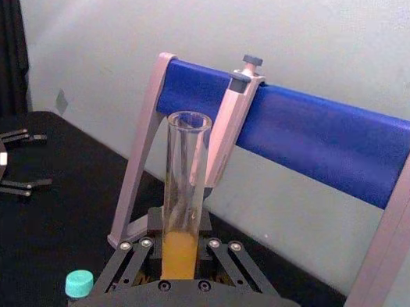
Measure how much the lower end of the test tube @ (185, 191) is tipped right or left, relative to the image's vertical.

Left by 7 degrees.

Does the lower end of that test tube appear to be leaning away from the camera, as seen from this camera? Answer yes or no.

Yes.

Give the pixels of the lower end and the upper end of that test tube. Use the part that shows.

(174, 280) and (195, 112)

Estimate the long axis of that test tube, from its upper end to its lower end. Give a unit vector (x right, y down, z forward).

[-0.13, 0.87, 0.47]

